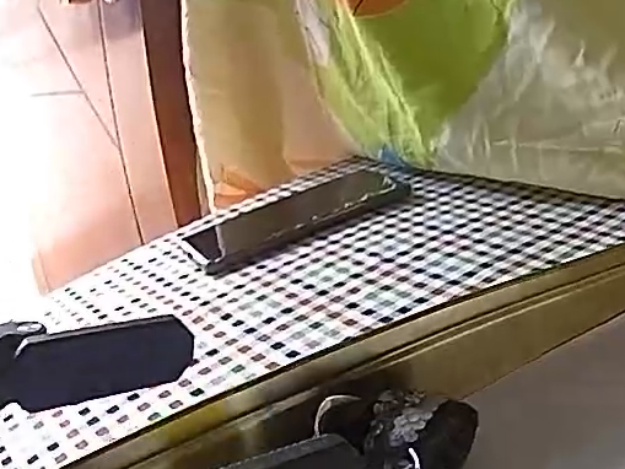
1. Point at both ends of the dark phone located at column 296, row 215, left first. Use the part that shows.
column 189, row 258 and column 406, row 177
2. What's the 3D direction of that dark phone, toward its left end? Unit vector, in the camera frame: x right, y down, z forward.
x=-0.89, y=0.32, z=-0.32
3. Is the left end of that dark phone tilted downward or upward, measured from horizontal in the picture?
Downward.
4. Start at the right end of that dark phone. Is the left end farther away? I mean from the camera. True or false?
False.
